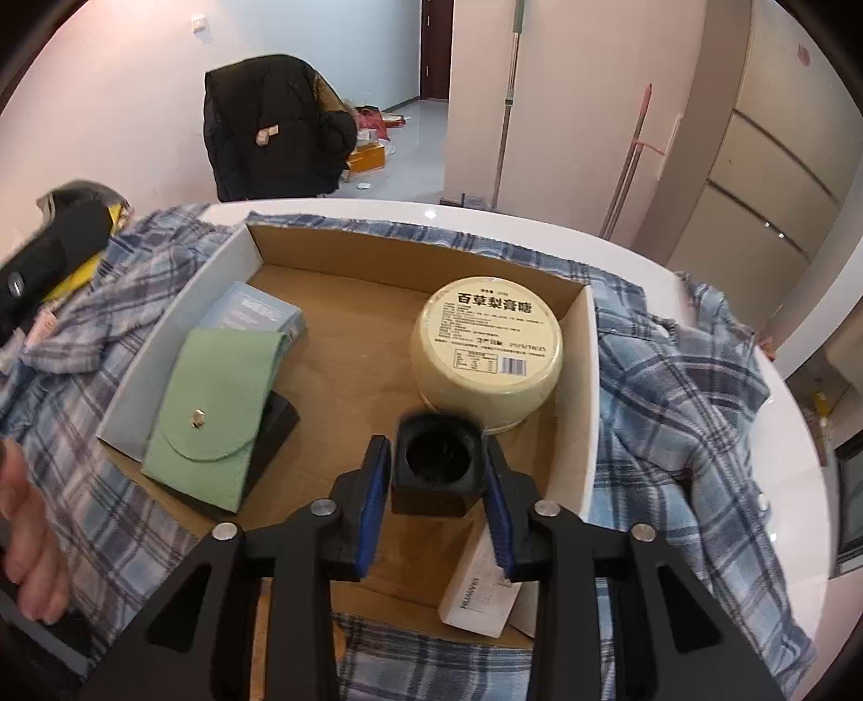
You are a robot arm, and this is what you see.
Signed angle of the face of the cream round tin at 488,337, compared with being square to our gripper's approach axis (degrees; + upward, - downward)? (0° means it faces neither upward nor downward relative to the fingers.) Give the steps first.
Normal (right, down, forward): x=0.01, y=-0.53, z=-0.85
Fingers: x=-0.01, y=-0.23, z=0.97
Result: 45
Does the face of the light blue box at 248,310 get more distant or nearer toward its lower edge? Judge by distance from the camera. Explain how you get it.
Normal (right, down, forward): x=0.05, y=-0.57, z=-0.82
Result: Nearer
